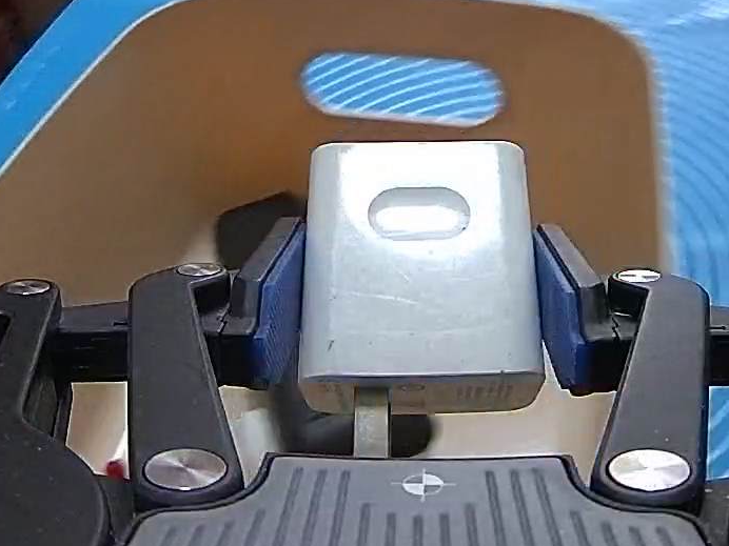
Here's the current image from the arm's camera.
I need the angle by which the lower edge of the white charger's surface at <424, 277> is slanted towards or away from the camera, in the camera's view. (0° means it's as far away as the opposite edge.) 29° towards
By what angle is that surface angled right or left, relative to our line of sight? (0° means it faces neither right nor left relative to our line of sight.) 2° left
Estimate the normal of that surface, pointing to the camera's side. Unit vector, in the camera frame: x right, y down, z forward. x=-0.08, y=-0.50, z=-0.86
